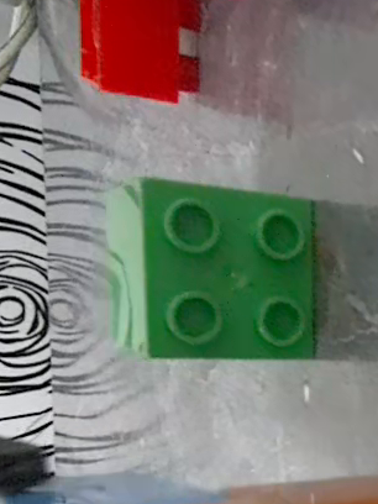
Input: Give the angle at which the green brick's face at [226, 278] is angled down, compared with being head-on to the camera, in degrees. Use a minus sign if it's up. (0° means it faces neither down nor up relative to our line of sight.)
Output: -1
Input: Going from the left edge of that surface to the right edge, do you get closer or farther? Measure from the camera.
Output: Farther
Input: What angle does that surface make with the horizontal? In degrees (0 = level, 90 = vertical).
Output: 86°
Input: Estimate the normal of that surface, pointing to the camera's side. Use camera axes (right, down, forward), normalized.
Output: [0.16, -0.05, -0.99]
